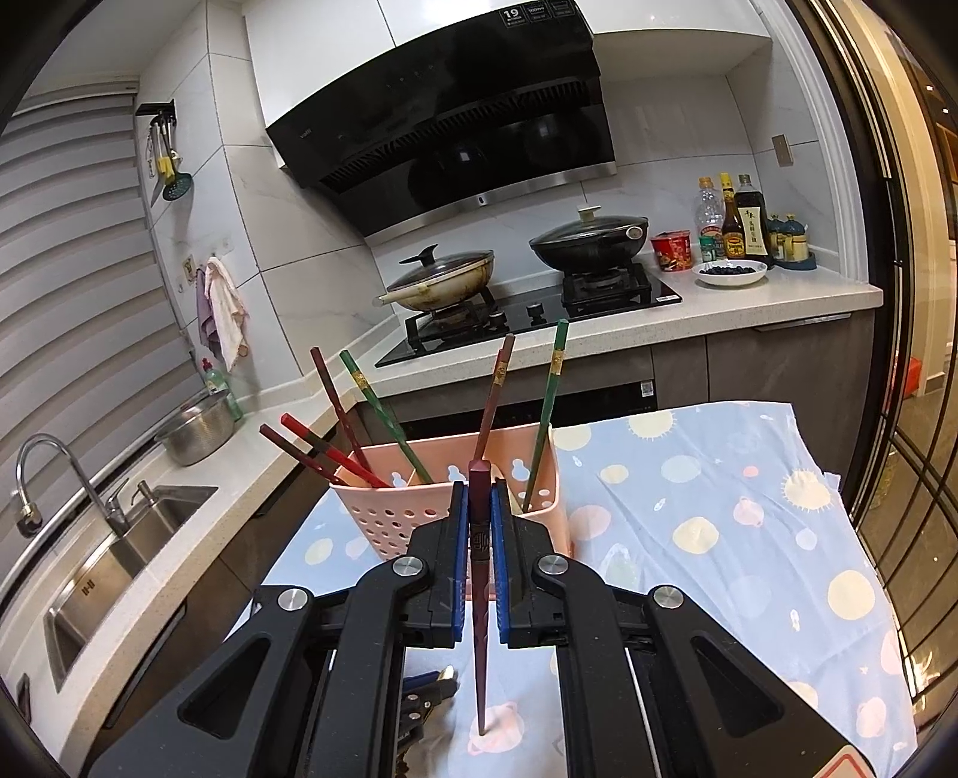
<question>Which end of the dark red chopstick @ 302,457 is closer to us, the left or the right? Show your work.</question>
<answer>Ends: right 345,487; left 260,426
Axis, left to right (right, down, forward): [0.62, 0.62, 0.47]
Result: Left</answer>
